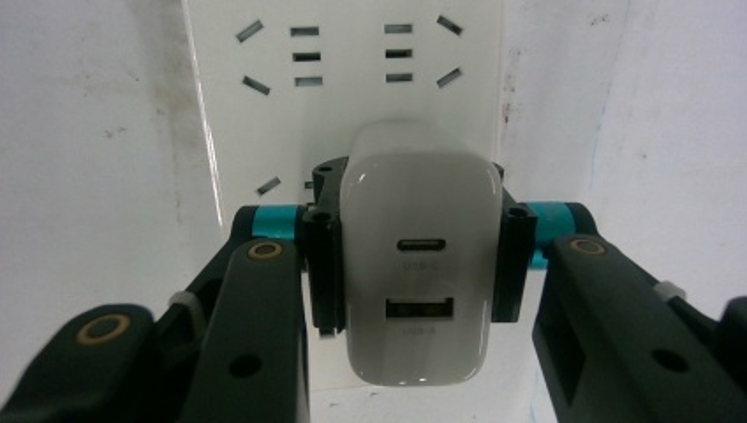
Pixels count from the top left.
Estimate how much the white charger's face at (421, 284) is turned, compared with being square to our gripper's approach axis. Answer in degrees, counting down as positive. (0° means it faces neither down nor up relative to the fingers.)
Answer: 3
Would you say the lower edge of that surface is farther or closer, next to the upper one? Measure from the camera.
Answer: Farther
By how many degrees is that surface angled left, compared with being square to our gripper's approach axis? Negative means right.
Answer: -3
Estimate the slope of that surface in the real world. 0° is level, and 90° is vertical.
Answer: 5°
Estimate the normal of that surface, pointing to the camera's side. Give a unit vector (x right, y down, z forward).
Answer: [0.05, 0.36, -0.93]
